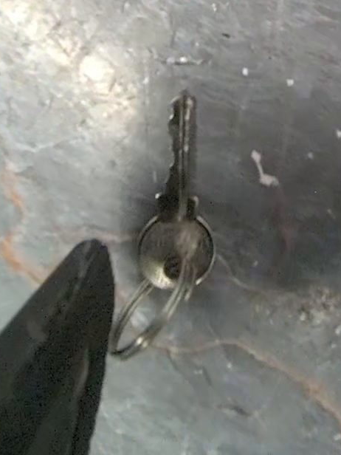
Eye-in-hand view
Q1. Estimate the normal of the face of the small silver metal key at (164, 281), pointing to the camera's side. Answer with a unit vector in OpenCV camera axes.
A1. x=-0.16, y=0.52, z=-0.84

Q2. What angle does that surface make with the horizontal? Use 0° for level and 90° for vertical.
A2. 3 degrees

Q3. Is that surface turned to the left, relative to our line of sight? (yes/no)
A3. yes

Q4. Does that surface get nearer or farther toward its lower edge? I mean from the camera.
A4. farther

